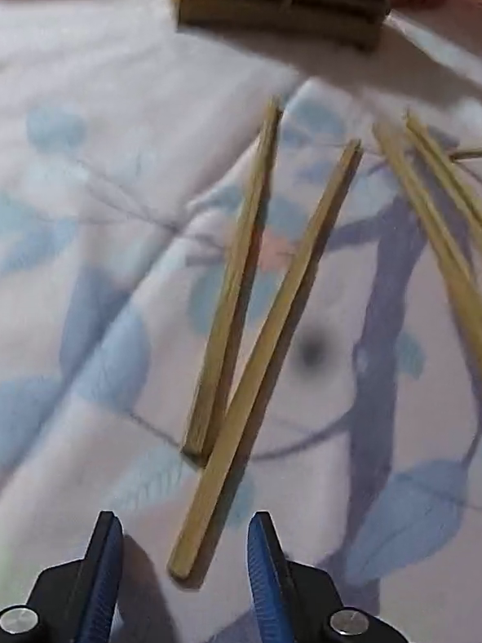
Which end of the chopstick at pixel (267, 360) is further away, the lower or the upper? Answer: Upper.
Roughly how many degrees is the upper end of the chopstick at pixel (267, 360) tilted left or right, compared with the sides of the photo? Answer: Right by 22°.
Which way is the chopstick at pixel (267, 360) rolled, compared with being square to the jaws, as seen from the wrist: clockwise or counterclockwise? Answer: Clockwise.
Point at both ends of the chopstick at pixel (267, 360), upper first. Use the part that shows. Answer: (351, 139) and (175, 578)
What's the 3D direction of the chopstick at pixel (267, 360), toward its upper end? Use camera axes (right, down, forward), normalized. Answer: x=0.34, y=-0.73, z=0.59
